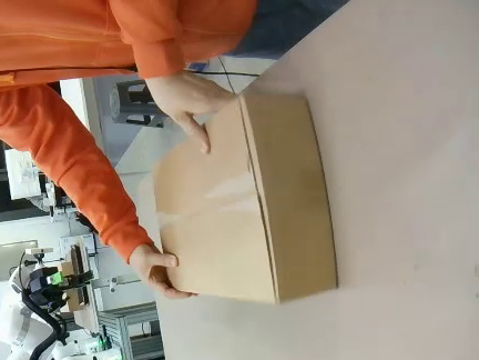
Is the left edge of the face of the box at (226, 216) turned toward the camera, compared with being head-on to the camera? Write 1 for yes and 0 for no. 0
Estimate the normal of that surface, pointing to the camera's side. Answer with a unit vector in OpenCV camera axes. x=-0.85, y=0.07, z=-0.52
